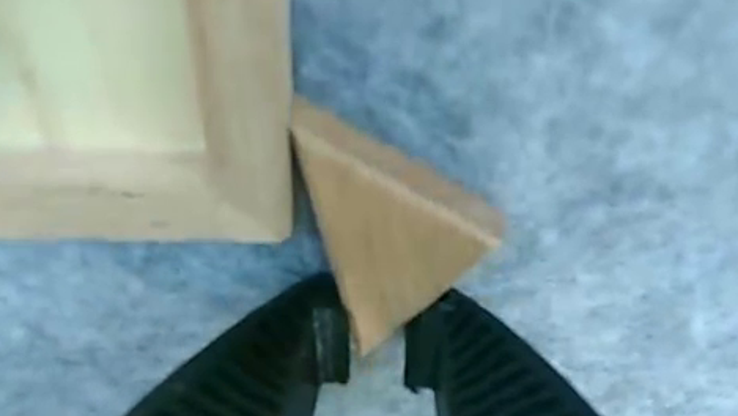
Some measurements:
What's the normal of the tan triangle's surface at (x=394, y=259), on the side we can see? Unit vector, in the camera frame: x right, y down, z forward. [0.01, 0.69, -0.73]
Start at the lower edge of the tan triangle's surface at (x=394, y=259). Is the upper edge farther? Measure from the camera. No.
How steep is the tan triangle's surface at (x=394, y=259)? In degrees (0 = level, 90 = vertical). 2 degrees.
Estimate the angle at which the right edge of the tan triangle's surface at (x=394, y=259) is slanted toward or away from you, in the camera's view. Away from me by 3 degrees.
